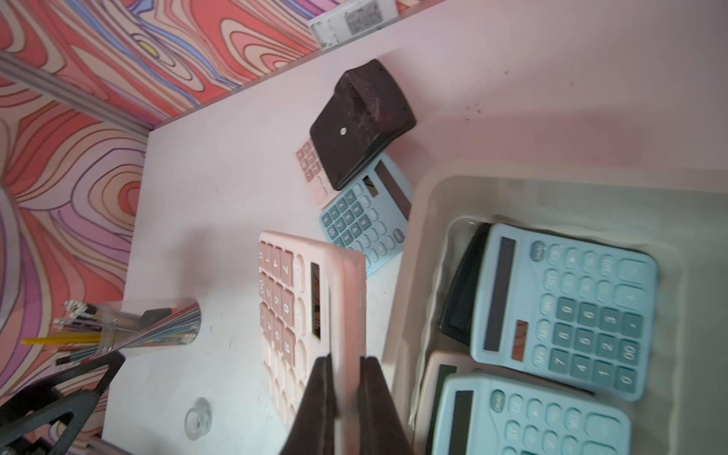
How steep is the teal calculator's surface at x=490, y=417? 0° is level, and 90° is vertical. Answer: 17°.
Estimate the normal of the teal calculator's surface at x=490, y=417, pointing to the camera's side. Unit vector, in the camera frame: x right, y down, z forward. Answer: [-0.10, -0.13, -0.99]
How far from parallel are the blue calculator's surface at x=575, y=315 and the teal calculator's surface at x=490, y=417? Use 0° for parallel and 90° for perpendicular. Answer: 2°.
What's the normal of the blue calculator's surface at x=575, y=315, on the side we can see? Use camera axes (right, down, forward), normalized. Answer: [-0.12, -0.15, -0.98]
